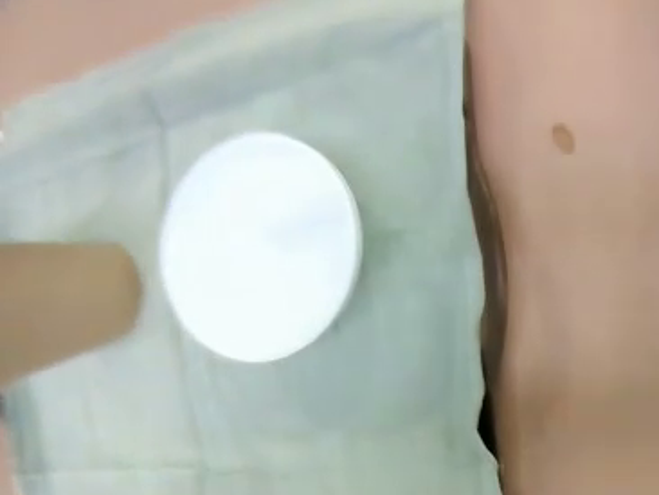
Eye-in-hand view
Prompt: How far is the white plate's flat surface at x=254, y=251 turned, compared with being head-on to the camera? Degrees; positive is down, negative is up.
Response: 1

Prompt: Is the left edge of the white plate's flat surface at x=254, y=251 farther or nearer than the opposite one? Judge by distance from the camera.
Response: Farther.

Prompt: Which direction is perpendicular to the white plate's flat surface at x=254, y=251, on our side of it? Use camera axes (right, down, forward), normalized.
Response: (-0.42, 0.01, -0.91)

